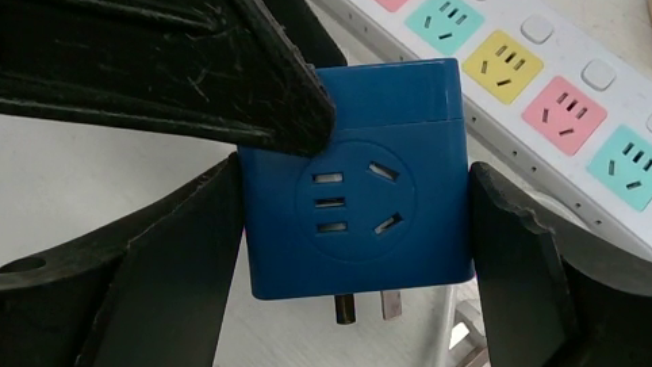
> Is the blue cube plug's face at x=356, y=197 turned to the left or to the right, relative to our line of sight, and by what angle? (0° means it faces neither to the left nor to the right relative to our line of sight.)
Left by 3°.
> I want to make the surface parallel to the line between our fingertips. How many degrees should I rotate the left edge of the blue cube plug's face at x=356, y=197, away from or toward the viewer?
0°.
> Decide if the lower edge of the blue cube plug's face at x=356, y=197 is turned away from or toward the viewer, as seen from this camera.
Away.
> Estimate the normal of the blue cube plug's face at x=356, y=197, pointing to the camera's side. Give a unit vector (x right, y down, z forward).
(-0.10, 0.16, -0.98)
